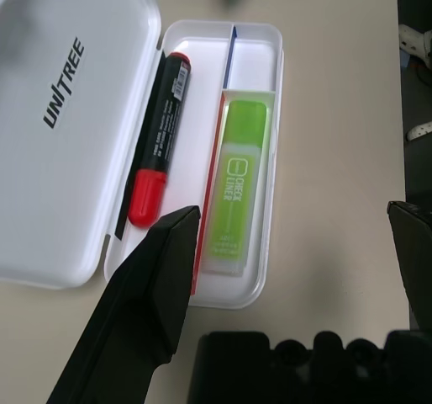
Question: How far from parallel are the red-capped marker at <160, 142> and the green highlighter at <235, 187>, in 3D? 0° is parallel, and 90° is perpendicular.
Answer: 1 degree

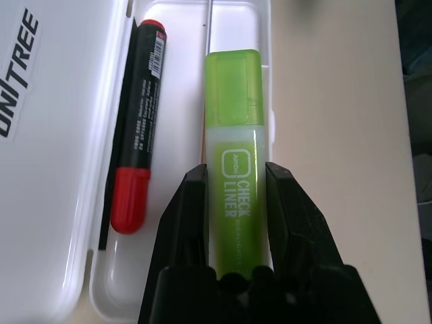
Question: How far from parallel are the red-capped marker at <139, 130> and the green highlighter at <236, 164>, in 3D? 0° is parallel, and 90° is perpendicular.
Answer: 9 degrees

